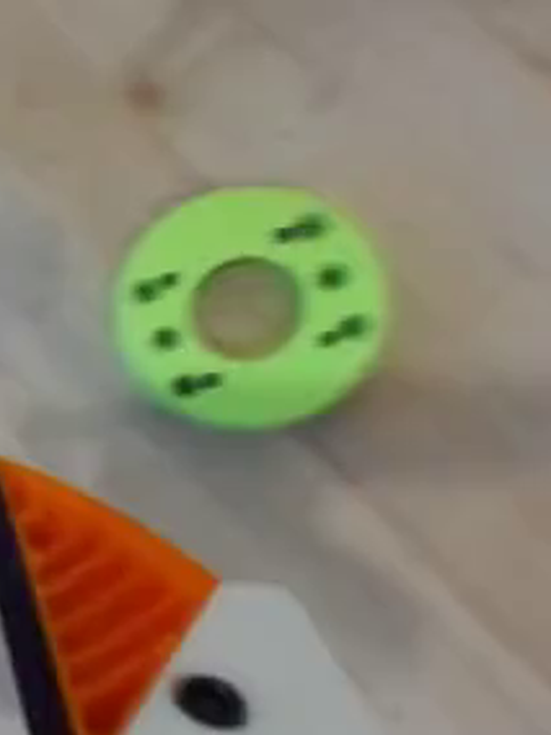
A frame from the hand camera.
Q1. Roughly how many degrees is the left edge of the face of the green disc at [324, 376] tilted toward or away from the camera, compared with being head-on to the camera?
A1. 11 degrees toward the camera

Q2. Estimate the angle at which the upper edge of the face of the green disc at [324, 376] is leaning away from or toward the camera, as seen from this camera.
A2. 0 degrees

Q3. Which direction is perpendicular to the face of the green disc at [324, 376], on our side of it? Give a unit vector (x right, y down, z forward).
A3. (0.15, 0.00, -0.99)

